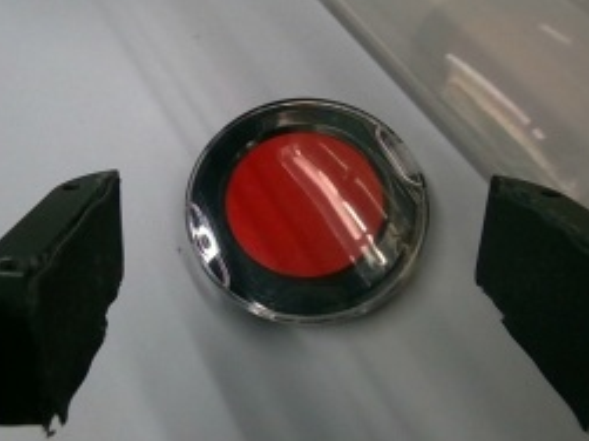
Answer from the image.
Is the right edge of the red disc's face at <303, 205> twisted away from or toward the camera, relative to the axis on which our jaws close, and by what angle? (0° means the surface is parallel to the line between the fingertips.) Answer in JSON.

{"direction": "toward", "degrees": 5}

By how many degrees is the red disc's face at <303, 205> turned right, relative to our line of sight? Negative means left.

1

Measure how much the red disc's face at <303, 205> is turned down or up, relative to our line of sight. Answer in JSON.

{"direction": "up", "degrees": 21}

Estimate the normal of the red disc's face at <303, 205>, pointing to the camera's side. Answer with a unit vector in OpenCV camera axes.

x=0.00, y=-0.34, z=-0.94

